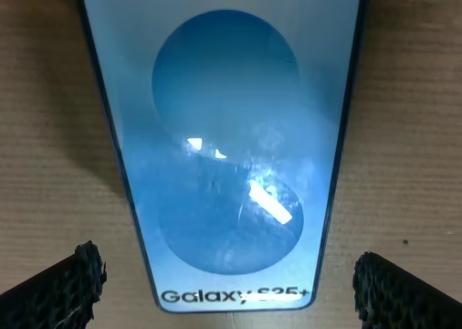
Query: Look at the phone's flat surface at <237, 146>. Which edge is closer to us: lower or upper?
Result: upper
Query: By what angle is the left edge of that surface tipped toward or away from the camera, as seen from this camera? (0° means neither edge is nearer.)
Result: 3° toward
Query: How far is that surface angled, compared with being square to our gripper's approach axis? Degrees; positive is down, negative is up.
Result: 4
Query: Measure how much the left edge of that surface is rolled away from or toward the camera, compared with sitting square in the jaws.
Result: 1° toward
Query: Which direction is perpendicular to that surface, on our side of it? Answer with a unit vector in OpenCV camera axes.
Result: x=0.03, y=0.50, z=-0.86
